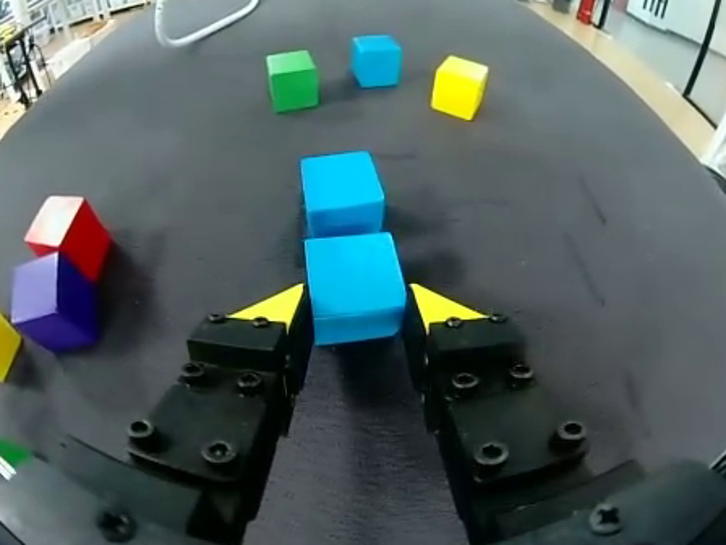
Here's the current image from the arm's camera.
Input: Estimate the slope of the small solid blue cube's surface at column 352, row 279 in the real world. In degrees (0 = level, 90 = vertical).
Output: 1 deg
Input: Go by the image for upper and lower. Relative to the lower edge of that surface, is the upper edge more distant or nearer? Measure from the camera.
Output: more distant
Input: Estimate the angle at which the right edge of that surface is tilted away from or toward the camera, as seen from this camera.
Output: away from the camera by 1 deg
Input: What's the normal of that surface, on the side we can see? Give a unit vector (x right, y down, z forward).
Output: (0.04, -0.51, -0.86)
